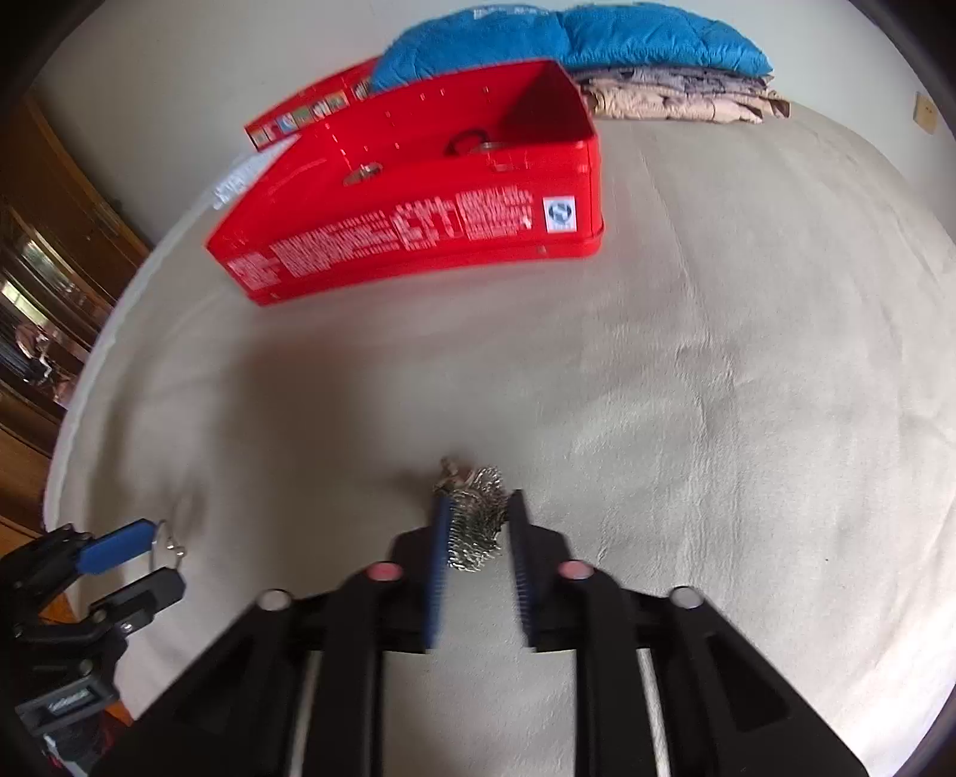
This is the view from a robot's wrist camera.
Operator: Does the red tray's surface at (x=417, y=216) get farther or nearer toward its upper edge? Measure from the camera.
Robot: nearer
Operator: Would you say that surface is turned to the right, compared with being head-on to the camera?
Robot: no
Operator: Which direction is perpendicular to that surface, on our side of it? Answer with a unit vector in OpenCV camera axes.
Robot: [-0.09, 0.87, -0.49]
